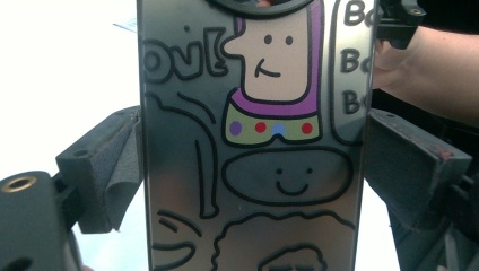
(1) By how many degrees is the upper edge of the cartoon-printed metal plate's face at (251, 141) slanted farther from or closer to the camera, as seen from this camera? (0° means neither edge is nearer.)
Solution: 13 deg closer
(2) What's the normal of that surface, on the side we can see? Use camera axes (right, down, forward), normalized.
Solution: (0.02, 0.20, -0.98)
